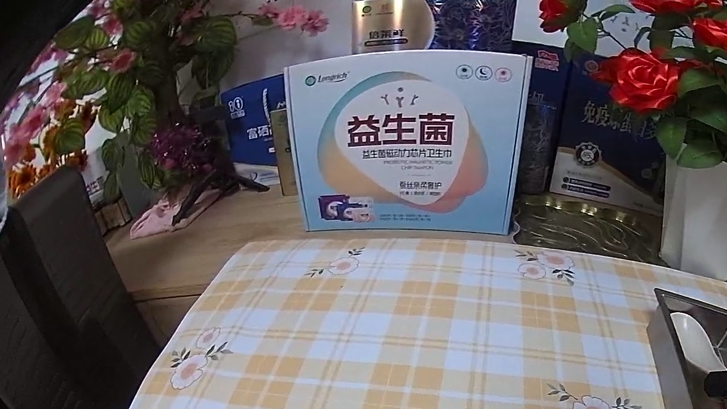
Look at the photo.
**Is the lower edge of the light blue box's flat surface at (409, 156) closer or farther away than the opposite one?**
farther away

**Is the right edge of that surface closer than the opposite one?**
yes

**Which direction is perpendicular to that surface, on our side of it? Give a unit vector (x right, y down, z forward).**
(-0.26, 0.40, -0.88)

